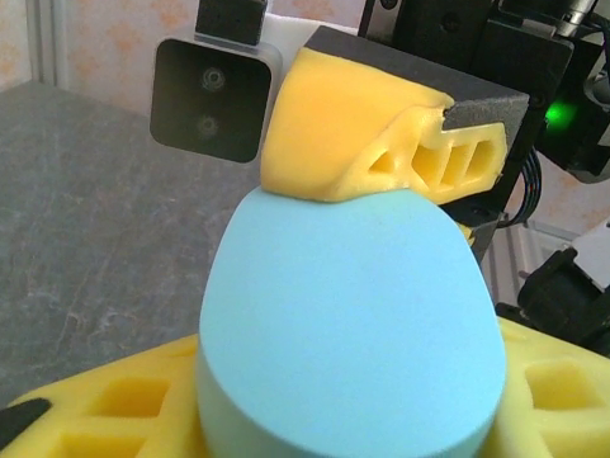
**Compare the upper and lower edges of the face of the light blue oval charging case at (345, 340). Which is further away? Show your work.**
Normal (right, down, forward): x=0.12, y=-0.77, z=-0.63
Result: the upper edge

